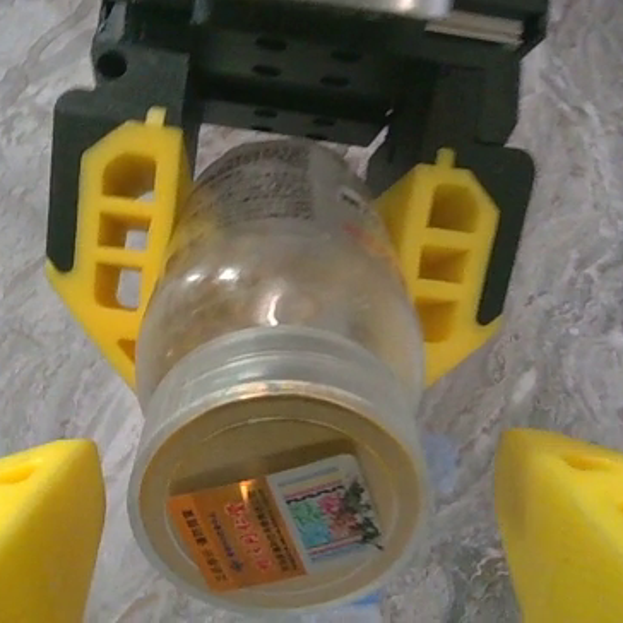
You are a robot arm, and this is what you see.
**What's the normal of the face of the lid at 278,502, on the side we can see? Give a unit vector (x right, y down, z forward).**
x=0.05, y=0.52, z=-0.85

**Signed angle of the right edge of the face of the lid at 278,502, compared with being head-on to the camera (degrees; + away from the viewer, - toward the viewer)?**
1

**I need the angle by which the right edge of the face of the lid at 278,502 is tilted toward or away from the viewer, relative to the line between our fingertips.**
Away by 1 degree

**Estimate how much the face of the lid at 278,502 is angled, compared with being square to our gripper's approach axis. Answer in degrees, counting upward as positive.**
2

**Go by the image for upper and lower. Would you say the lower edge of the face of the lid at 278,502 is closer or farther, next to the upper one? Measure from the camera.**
Farther

